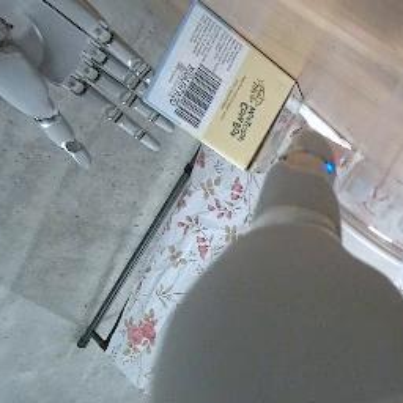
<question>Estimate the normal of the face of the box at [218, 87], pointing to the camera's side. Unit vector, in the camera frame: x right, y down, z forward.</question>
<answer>(-0.53, 0.30, -0.79)</answer>
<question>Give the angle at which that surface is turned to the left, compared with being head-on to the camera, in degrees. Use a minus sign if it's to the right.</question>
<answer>30</answer>
